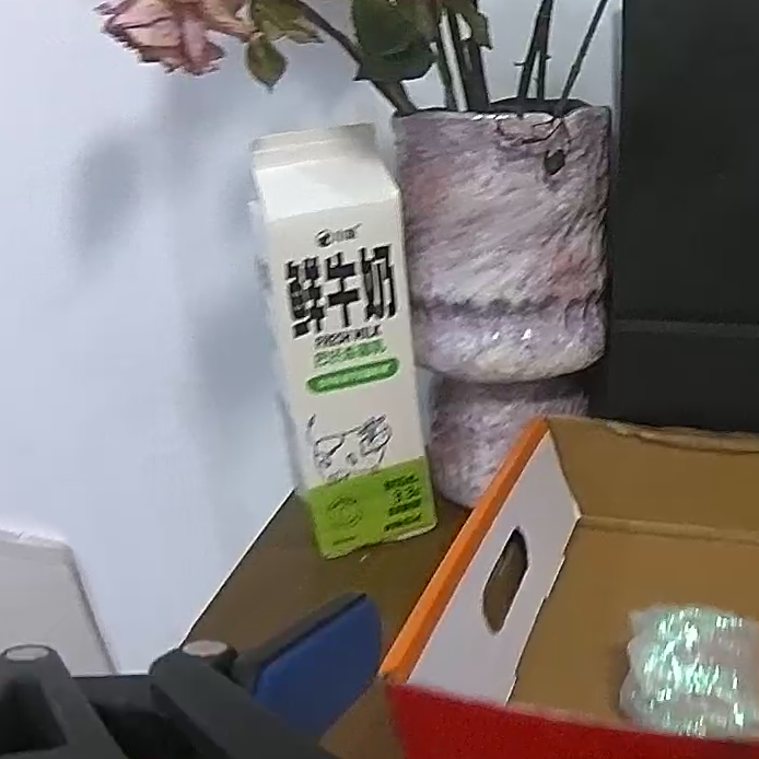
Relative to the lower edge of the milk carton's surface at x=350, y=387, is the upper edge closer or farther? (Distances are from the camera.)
closer
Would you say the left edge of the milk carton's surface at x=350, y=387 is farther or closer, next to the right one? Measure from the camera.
closer
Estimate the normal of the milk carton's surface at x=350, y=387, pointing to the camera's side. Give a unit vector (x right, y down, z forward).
(0.27, 0.31, -0.91)
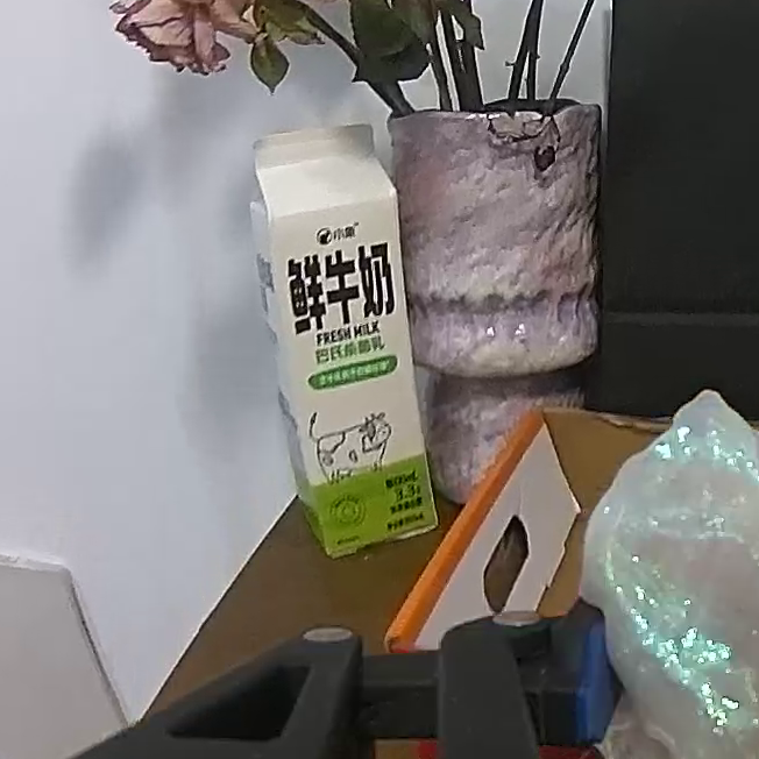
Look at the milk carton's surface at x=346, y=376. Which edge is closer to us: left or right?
left
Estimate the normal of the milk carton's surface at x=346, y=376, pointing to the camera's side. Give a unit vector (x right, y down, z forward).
(0.28, 0.28, -0.92)
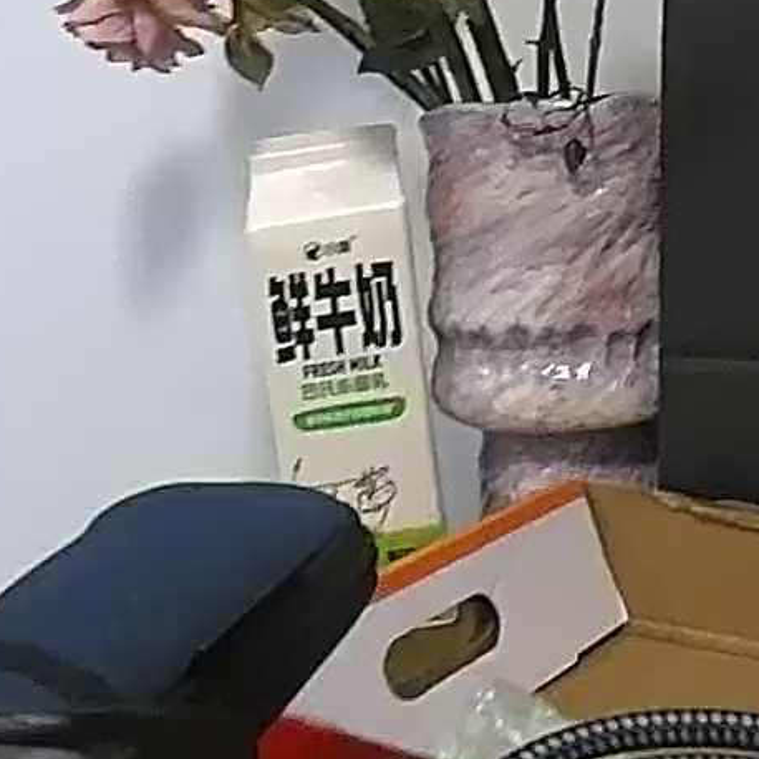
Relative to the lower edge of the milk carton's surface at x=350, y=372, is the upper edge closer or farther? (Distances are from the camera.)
closer
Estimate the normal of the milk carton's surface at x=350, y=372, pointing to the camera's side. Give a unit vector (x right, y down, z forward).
(-0.03, 0.18, -0.98)
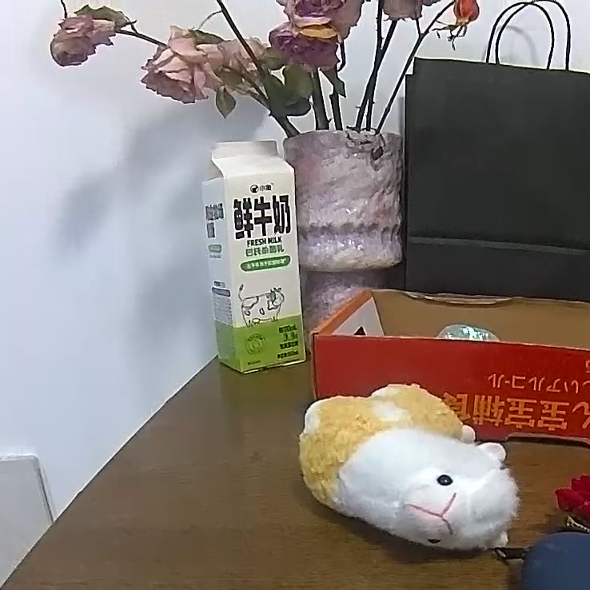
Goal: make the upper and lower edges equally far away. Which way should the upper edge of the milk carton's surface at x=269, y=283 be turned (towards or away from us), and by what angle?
turn it 4° away from us
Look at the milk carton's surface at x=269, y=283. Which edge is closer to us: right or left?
left
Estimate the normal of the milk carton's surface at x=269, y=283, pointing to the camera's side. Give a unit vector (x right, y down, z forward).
(0.42, 0.09, -0.90)
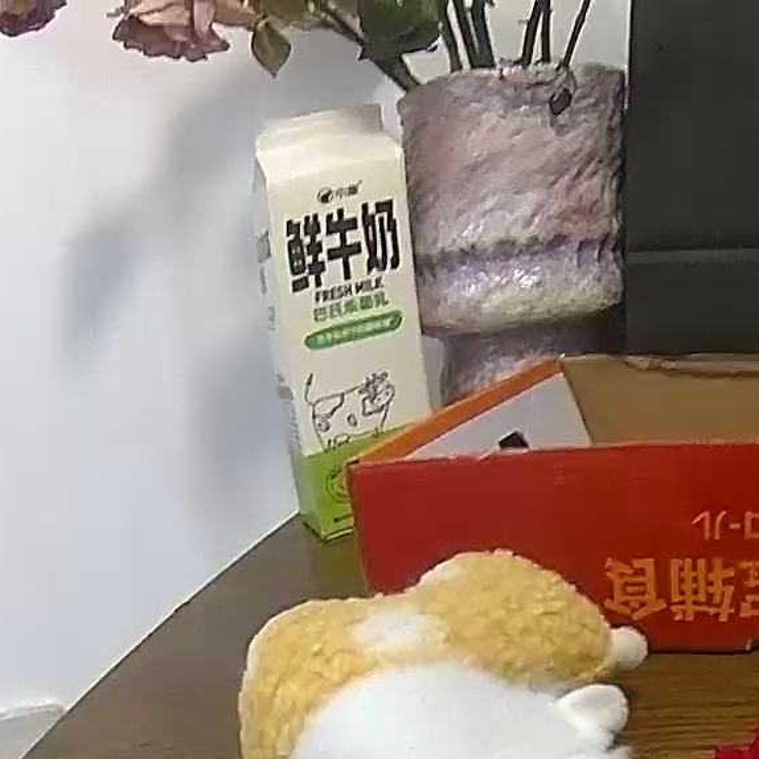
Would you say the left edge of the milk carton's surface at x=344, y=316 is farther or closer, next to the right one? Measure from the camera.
closer
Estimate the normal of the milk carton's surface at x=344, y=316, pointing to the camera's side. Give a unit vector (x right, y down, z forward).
(0.22, 0.05, -0.97)
